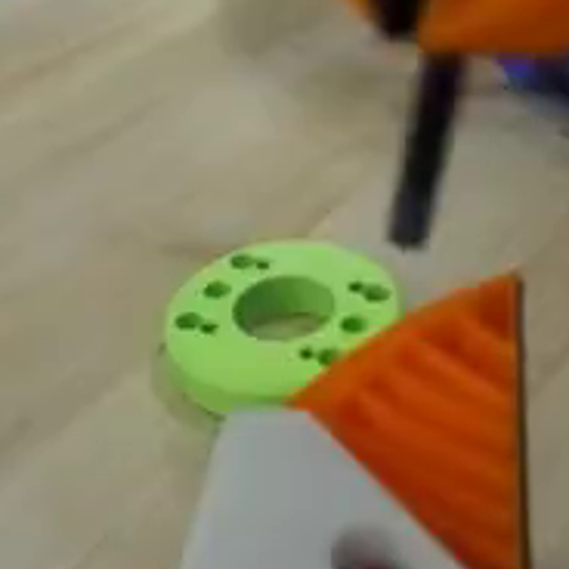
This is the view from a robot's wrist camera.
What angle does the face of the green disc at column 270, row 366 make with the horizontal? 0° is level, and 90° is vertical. 2°.
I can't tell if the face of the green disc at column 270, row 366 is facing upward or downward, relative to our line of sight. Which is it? Up.
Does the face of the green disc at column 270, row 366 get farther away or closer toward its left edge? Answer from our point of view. Farther away.
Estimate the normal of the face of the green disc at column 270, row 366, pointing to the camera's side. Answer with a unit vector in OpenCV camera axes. [-0.12, -0.77, -0.62]
